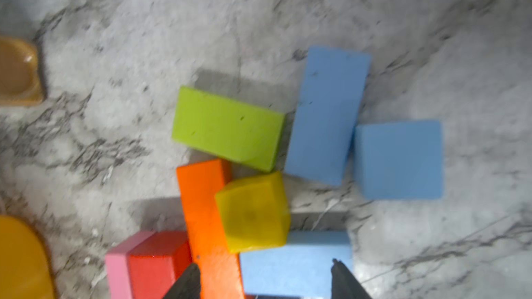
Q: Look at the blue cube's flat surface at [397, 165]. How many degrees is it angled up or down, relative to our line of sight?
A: Down by 9°.
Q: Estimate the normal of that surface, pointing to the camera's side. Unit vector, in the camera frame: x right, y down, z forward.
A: (-0.22, 0.10, -0.97)
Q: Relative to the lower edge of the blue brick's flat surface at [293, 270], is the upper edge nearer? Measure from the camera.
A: Yes.
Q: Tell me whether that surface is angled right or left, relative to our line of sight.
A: Left.
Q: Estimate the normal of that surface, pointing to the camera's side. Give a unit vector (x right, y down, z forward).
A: (-0.22, 0.13, -0.97)
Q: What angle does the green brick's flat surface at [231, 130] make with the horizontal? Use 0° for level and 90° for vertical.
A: 2°.
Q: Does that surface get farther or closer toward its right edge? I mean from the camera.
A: Closer.
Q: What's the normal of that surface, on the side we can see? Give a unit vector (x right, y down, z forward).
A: (-0.20, 0.12, -0.97)
